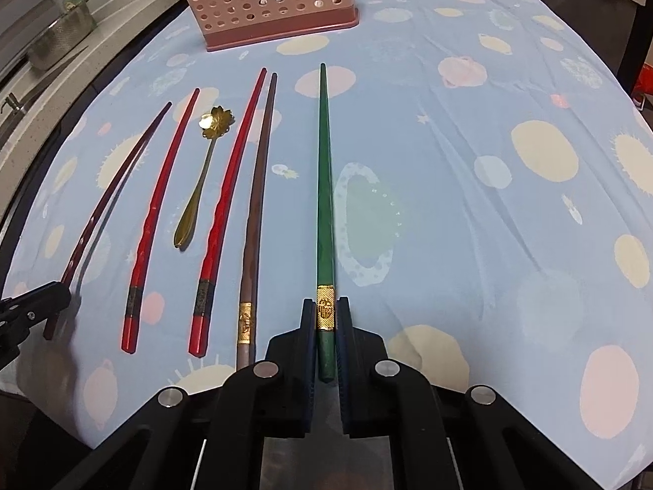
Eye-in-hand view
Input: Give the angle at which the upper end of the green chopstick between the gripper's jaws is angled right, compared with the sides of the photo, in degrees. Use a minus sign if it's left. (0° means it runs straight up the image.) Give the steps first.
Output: Ends: upper <323, 63>; lower <327, 382>
Result: -1
